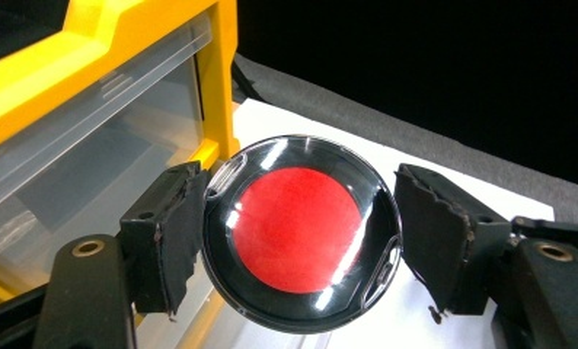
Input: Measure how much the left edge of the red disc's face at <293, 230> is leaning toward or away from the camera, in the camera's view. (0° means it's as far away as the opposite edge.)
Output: 7° toward.
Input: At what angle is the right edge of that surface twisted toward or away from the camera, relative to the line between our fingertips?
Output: 2° away.
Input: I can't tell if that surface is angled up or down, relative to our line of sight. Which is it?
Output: Up.
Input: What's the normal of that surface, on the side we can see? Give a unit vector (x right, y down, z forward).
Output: [0.10, -0.43, -0.90]
